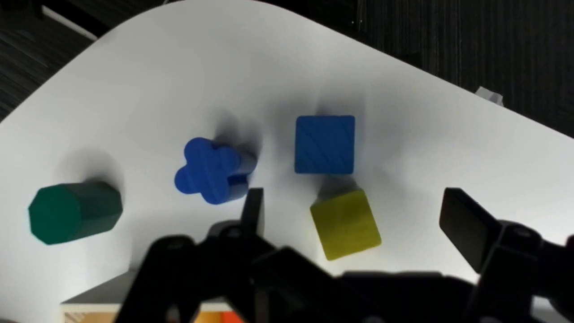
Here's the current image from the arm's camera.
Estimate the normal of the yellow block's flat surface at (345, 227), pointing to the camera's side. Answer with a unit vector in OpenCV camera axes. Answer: [-0.15, -0.09, -0.98]
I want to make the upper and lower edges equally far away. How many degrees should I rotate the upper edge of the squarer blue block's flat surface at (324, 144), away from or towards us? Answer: turn it towards us by 5°
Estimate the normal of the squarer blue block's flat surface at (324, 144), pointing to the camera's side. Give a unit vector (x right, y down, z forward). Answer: [-0.18, -0.03, -0.98]
